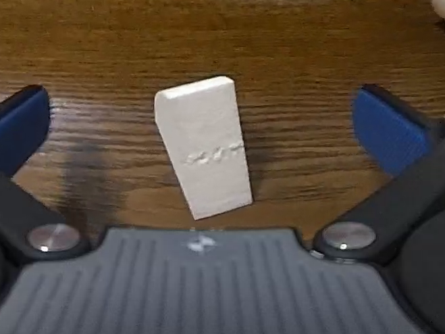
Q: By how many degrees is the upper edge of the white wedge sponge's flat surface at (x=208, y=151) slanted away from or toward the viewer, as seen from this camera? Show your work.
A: Normal (right, down, forward): (0.26, 0.41, -0.88)
Result: 23 degrees toward
